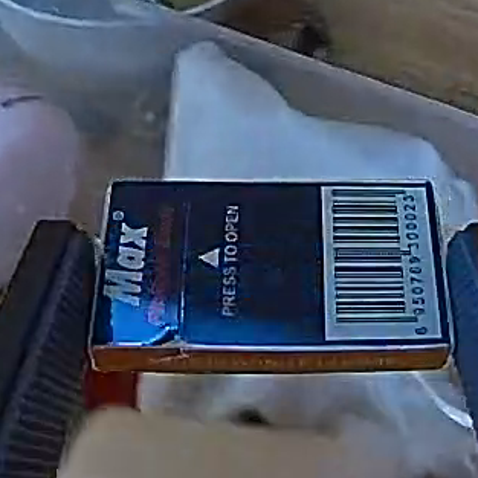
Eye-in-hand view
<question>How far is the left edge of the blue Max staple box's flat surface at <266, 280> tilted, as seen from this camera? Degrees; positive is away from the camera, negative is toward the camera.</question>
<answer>0</answer>
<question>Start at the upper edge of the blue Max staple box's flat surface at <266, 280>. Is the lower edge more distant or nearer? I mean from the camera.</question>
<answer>nearer</answer>
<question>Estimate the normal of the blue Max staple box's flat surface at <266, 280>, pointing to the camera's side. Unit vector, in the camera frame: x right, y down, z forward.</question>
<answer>x=-0.02, y=-0.51, z=-0.86</answer>
